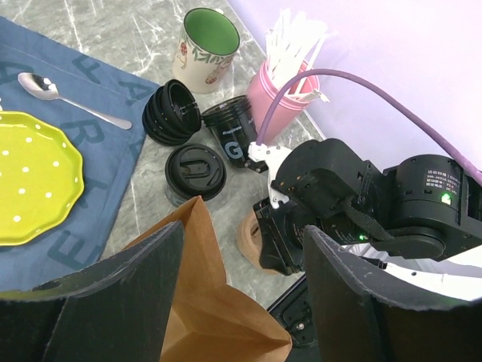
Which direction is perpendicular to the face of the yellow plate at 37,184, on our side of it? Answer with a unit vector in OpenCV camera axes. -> [0.37, -0.36, -0.86]
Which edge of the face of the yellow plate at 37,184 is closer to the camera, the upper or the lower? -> lower
